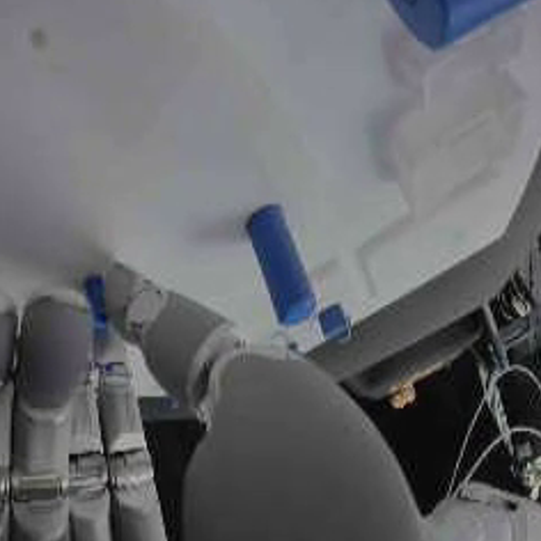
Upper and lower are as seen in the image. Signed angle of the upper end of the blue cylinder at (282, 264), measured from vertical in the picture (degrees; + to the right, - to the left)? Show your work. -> Ends: upper (260, 208); lower (302, 321)
Result: -20
